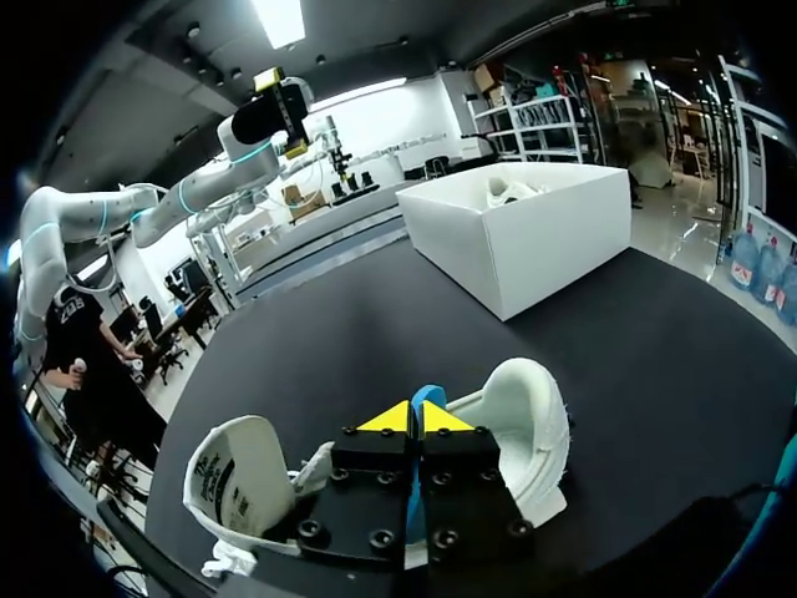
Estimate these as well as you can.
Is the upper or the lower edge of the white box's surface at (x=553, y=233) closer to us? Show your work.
Normal (right, down, forward): x=0.25, y=0.46, z=-0.85
Result: Upper

